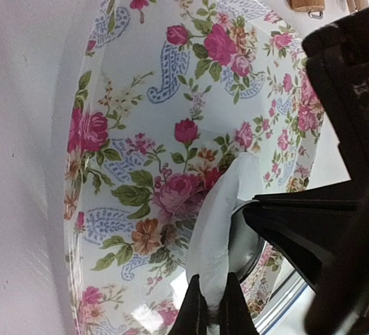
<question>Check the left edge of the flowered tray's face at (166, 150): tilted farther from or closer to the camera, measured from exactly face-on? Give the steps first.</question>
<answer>Normal (right, down, forward): [0.55, 0.25, -0.79]
Result: Closer to the camera.</answer>
